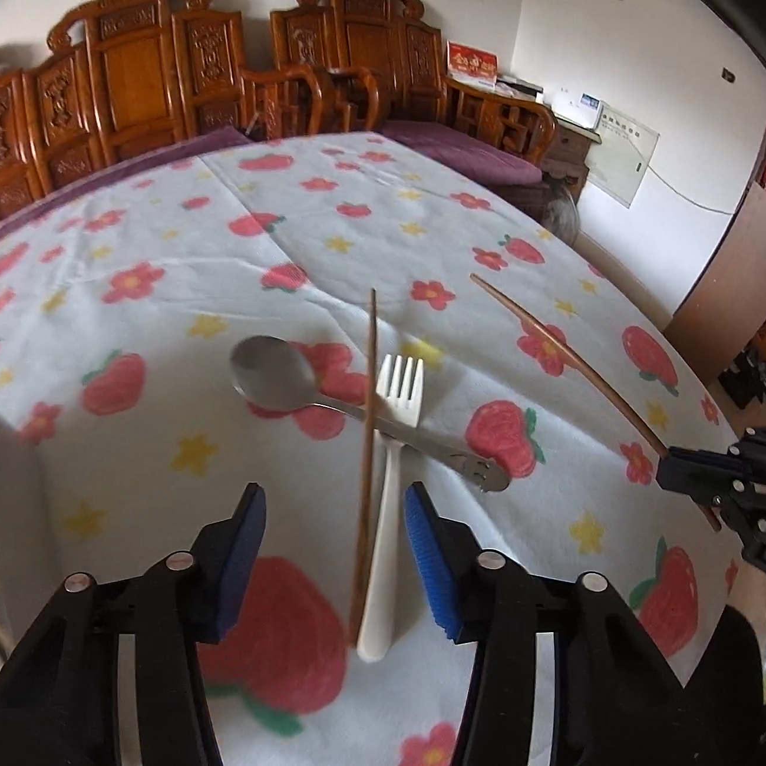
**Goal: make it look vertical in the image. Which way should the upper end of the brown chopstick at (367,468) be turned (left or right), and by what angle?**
Turn it 3° left

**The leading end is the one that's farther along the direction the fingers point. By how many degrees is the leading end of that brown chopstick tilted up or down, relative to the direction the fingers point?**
41° up

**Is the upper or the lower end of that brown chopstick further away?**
Upper

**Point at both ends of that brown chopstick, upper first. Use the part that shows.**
(373,289) and (355,645)

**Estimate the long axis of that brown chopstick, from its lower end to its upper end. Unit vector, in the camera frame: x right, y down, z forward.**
(0.01, -0.80, 0.60)

